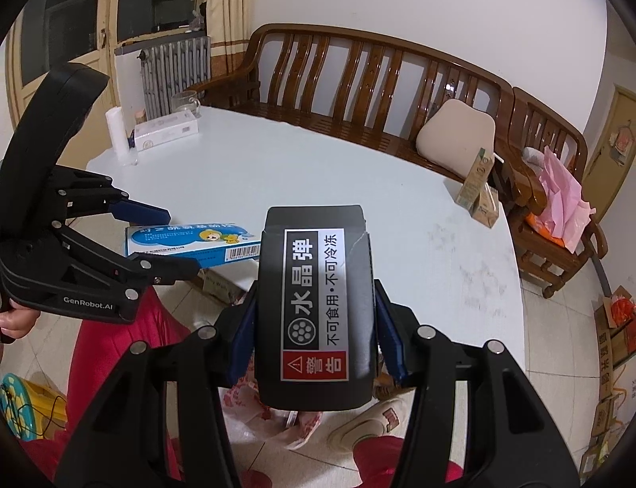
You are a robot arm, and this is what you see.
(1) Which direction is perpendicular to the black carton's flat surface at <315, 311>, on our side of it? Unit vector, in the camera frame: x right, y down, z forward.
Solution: (-0.01, -0.40, -0.91)
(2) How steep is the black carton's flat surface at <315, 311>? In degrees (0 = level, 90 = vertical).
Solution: 18 degrees.
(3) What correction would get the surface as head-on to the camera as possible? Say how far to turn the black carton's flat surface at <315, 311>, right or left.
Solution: Turn it right by 1 degree.
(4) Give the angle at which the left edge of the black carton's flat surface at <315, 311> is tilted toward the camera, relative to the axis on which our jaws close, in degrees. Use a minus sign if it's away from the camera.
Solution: -1
